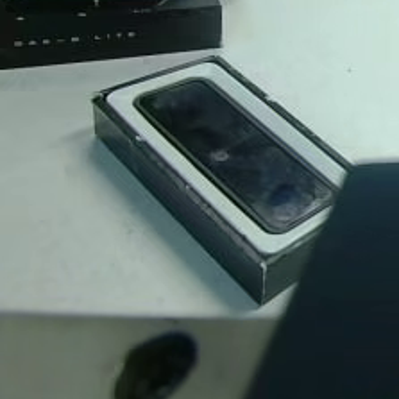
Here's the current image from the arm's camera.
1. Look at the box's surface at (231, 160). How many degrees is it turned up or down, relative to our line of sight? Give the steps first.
Normal (right, down, forward): x=-0.07, y=-0.65, z=-0.76
Result: Up by 44 degrees.
